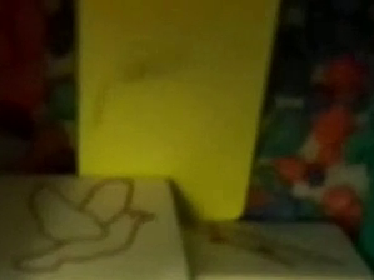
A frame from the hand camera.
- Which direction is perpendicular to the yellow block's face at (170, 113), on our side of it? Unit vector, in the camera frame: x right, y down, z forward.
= x=0.13, y=0.22, z=-0.97
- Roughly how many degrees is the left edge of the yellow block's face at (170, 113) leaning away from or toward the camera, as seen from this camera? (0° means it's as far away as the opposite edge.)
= 7° toward
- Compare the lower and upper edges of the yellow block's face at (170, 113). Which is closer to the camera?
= upper
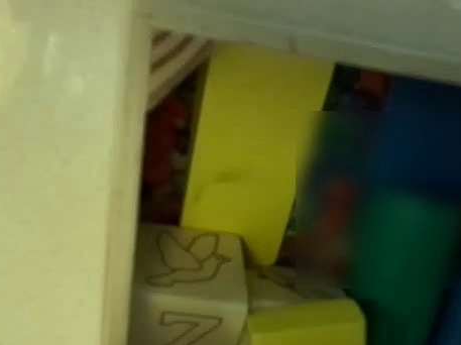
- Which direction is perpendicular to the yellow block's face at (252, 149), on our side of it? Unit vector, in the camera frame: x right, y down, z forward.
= x=0.04, y=0.46, z=-0.89
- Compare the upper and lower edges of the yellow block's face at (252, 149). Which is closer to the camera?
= upper
